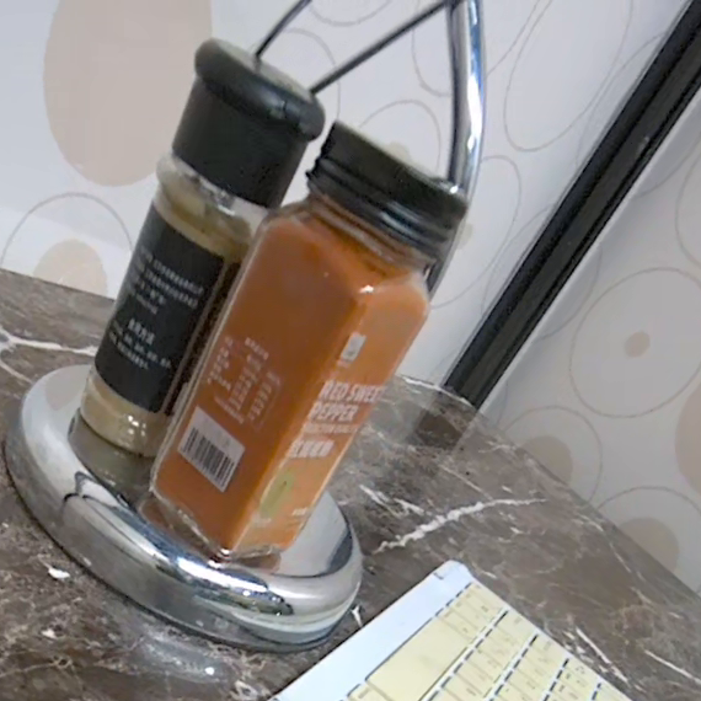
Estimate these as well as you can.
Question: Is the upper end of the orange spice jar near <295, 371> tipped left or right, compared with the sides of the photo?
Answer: right

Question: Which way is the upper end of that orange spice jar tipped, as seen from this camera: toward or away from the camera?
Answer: toward the camera

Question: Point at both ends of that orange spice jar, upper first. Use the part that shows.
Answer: <411, 158> and <199, 546>

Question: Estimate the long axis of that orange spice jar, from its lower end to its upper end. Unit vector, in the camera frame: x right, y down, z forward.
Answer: x=0.52, y=-0.85, z=-0.14

